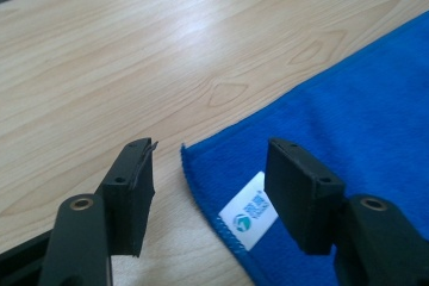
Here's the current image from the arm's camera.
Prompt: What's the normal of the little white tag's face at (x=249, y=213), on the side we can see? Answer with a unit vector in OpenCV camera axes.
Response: [0.09, -0.49, -0.86]

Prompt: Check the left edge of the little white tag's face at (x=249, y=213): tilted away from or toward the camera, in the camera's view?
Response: Toward.

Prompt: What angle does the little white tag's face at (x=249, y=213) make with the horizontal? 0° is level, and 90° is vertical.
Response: 1°.

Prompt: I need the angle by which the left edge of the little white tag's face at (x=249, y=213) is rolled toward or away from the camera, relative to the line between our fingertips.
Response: 1° away.

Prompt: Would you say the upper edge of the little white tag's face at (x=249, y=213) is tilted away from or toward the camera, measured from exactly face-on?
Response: Away.

